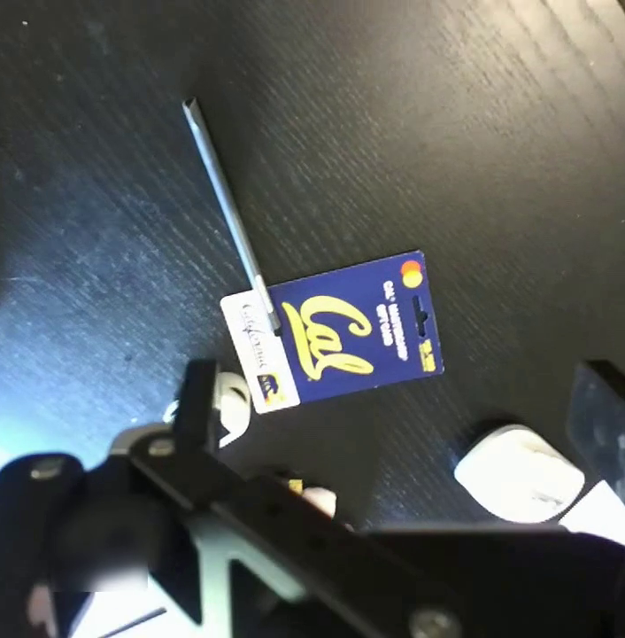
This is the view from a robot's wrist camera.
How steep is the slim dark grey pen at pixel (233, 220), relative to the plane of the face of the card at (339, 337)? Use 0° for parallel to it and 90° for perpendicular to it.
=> 2 degrees.
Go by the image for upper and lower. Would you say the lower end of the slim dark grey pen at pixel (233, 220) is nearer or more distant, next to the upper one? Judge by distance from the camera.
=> More distant.
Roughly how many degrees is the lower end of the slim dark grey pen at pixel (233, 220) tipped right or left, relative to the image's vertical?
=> Right by 21 degrees.
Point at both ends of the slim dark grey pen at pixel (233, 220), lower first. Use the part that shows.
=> (277, 332) and (187, 99)
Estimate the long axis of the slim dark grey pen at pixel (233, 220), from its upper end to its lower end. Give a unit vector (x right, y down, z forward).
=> (0.31, 0.86, 0.41)
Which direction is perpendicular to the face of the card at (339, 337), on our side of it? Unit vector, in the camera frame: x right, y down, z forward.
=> (0.03, 0.45, -0.89)
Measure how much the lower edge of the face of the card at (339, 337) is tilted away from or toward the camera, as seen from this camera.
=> Away from the camera by 28 degrees.
